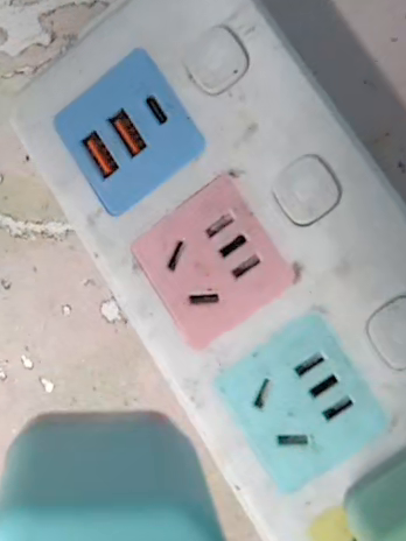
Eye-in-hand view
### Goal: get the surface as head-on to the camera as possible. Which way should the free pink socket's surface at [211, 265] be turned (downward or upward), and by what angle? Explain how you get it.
Normal (right, down, forward): [-0.16, 0.01, -0.99]
Result: 0°.

